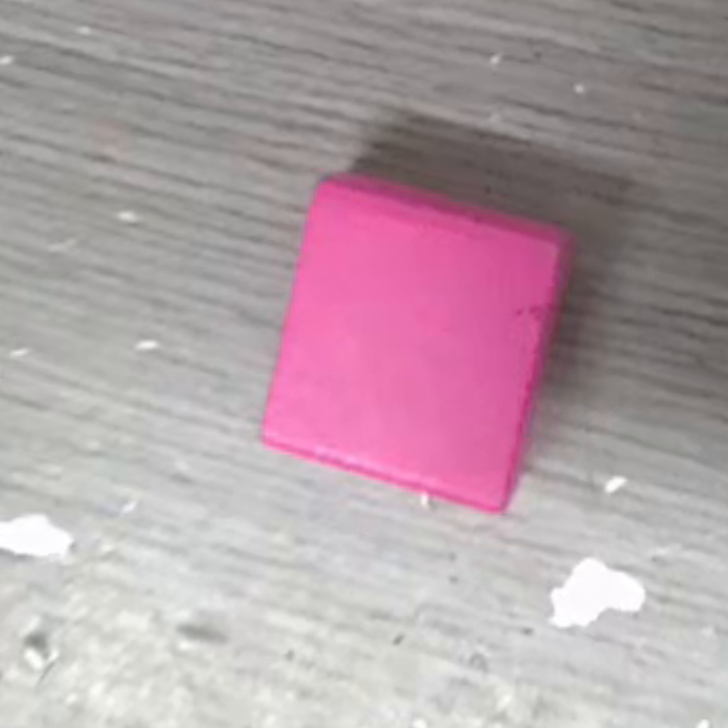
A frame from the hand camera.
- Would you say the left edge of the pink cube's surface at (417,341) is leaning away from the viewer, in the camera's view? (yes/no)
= Yes
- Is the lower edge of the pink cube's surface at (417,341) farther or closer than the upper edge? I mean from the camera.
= Farther
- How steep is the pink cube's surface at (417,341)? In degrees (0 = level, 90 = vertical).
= 1°
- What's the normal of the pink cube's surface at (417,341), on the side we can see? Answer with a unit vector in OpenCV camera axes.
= (-0.27, 0.18, -0.95)
